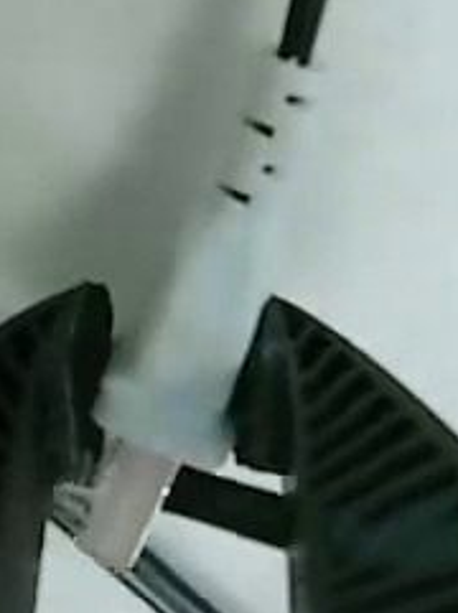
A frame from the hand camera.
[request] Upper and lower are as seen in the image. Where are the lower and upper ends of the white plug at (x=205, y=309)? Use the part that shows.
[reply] (x=106, y=565) and (x=300, y=65)
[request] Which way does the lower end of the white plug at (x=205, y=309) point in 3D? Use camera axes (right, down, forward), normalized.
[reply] [-0.36, 0.91, 0.19]
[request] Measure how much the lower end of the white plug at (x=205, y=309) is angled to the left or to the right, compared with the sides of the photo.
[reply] 21 degrees left
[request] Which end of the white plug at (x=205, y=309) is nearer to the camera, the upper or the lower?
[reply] upper
